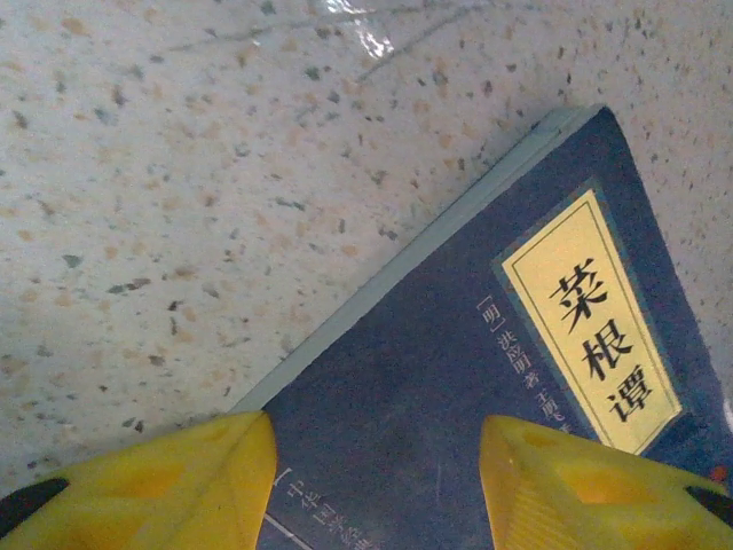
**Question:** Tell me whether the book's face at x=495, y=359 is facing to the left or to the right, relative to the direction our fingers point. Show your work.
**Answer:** Normal (right, down, forward): [0.38, 0.23, -0.90]
Fingers: [0.02, -0.46, 0.89]
Result: Right.

